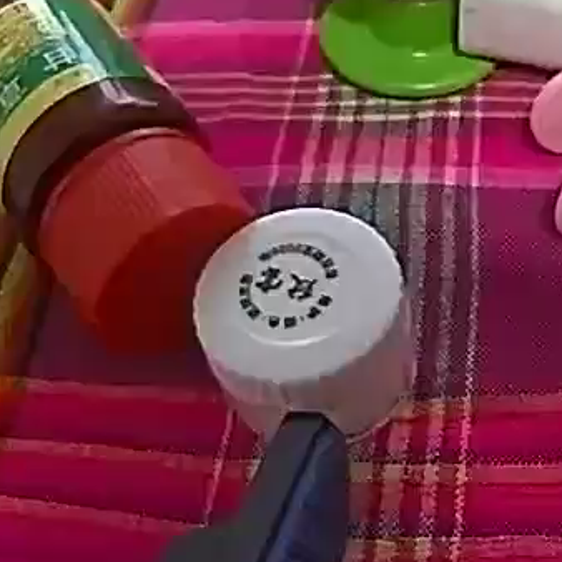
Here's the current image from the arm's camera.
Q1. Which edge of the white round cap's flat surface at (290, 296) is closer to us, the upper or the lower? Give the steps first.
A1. Normal (right, down, forward): (-0.22, -0.56, -0.80)
Result: Lower

